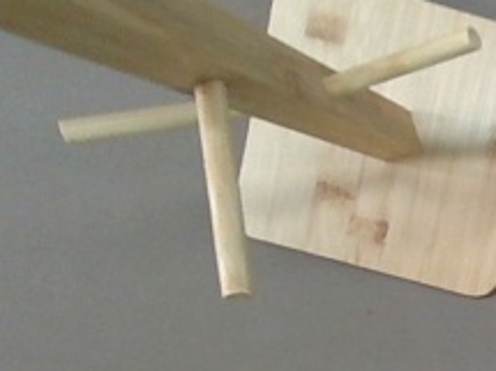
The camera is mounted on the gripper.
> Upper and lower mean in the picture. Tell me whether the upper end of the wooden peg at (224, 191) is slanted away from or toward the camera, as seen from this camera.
Away.
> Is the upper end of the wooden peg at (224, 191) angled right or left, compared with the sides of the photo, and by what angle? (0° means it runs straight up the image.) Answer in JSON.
{"direction": "left", "degrees": 8}
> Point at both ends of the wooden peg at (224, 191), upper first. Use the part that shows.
(208, 81) and (239, 296)
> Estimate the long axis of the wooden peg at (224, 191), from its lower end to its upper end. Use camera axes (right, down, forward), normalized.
[-0.07, -0.88, 0.47]
